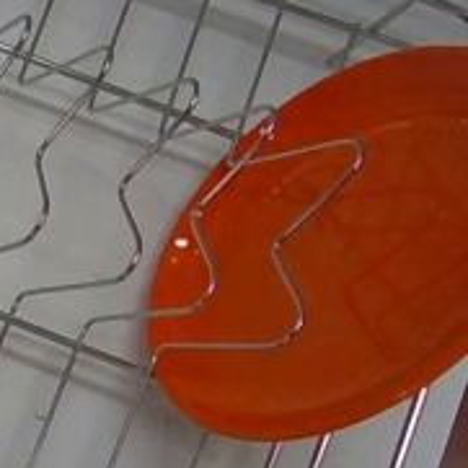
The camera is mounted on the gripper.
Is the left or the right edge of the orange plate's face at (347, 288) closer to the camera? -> right
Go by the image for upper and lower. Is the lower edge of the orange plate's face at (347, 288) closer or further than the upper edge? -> closer
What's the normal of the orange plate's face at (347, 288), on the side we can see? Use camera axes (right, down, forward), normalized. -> x=-0.60, y=-0.50, z=-0.62
